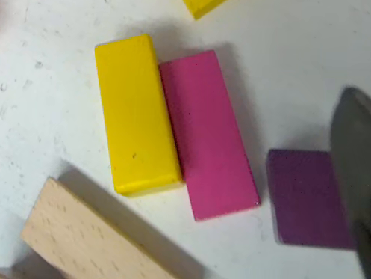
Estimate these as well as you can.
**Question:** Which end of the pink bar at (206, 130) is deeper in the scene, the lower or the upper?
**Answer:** upper

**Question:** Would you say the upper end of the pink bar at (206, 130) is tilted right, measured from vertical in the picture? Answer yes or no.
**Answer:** no

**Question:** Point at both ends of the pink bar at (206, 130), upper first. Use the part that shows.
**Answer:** (183, 57) and (231, 213)

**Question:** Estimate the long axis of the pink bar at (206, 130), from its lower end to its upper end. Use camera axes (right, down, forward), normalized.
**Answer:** x=-0.27, y=-0.95, z=0.18

